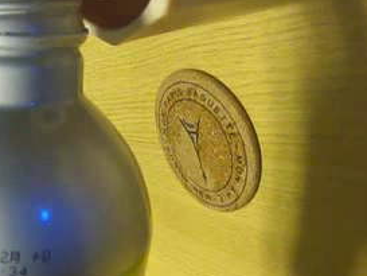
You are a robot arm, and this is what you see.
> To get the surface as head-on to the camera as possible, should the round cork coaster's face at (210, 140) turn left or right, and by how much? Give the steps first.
Normal (right, down, forward): x=-0.79, y=0.32, z=-0.53
Result: turn it 53° right
